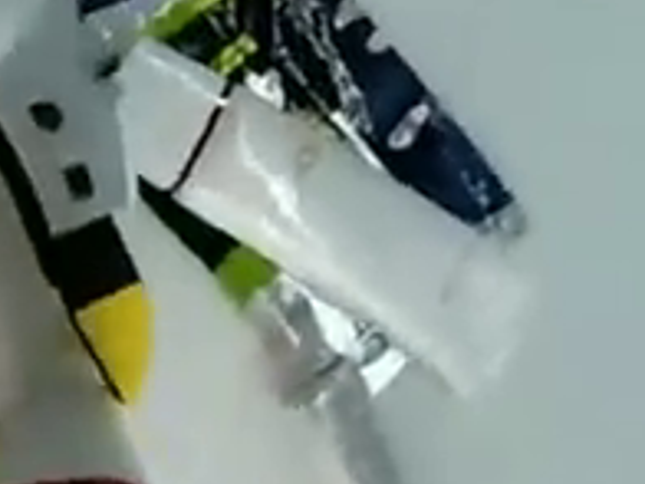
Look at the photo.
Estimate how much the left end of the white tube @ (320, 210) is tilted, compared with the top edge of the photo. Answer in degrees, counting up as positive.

34

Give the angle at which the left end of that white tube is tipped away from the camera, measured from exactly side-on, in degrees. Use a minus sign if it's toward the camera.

-29

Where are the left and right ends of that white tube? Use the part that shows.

(114, 80) and (516, 351)

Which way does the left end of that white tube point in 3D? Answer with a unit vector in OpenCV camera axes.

x=-0.75, y=-0.48, z=-0.45

